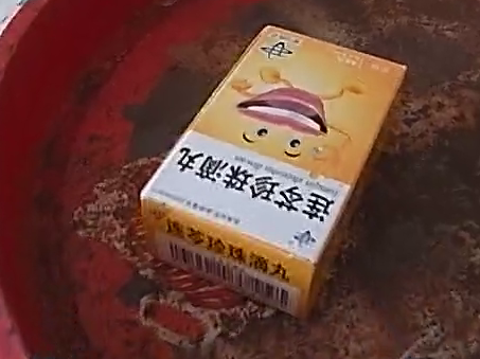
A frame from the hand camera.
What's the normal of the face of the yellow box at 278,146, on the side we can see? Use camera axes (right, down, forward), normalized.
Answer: (0.00, -0.65, -0.76)
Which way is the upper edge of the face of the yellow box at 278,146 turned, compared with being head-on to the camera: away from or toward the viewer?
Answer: away
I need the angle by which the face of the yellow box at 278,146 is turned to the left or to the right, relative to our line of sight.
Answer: 4° right
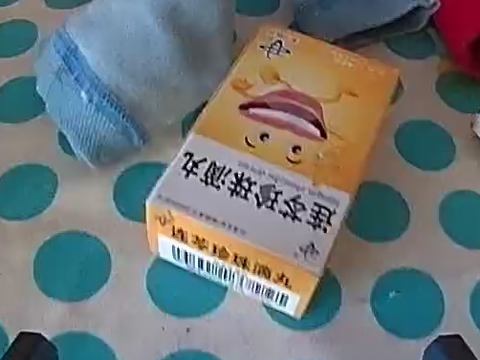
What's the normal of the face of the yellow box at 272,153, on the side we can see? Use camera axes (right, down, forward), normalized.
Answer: (0.07, -0.57, -0.82)
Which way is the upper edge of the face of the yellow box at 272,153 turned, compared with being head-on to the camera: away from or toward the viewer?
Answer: away
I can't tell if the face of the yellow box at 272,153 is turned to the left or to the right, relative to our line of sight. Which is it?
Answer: right
